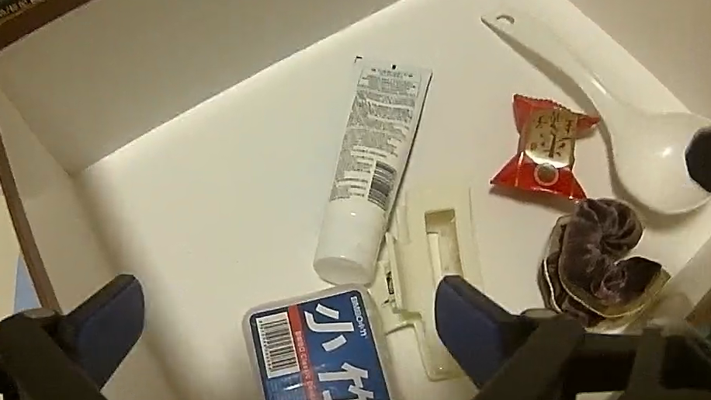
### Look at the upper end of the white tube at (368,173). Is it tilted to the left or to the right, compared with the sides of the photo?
Right

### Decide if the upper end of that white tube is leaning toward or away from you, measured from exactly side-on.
Away

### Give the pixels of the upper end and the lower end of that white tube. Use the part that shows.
(398,62) and (337,285)

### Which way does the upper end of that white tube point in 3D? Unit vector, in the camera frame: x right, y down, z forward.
x=0.22, y=-0.77, z=0.60

